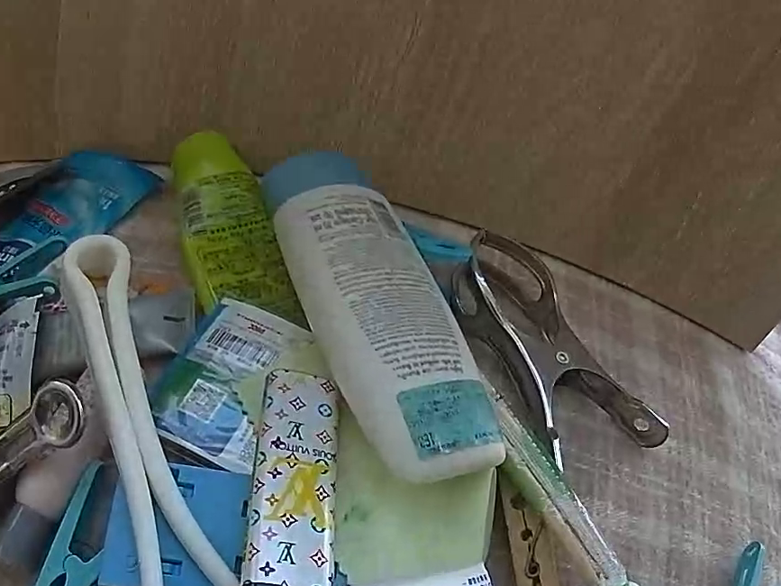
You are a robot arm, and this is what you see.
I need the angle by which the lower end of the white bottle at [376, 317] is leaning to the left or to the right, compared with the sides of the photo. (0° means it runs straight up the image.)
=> right by 24 degrees
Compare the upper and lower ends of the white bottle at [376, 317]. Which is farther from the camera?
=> upper
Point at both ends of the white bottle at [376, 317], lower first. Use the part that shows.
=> [452, 487] and [300, 152]
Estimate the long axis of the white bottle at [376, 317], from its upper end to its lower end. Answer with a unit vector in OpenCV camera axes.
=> (0.35, 0.74, -0.58)
